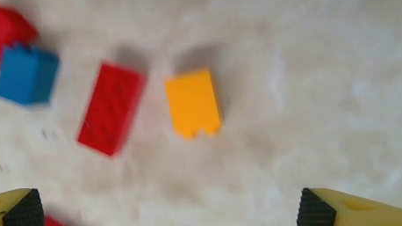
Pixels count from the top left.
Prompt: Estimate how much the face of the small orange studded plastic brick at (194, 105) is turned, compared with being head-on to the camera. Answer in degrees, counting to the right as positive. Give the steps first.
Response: Normal (right, down, forward): (-0.15, 0.05, -0.99)
Result: -10

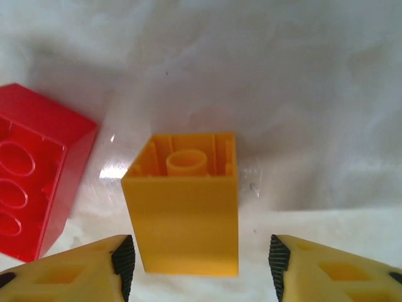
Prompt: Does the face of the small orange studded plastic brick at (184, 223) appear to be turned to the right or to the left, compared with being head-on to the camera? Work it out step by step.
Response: Normal (right, down, forward): (-0.10, 0.41, -0.91)
Result: To the left.

